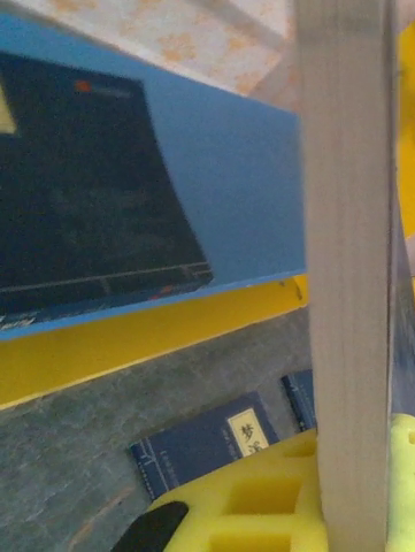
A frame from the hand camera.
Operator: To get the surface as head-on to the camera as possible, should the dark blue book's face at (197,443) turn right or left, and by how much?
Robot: Turn it 32 degrees left.
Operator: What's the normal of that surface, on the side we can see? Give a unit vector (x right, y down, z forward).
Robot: x=0.55, y=-0.47, z=-0.70
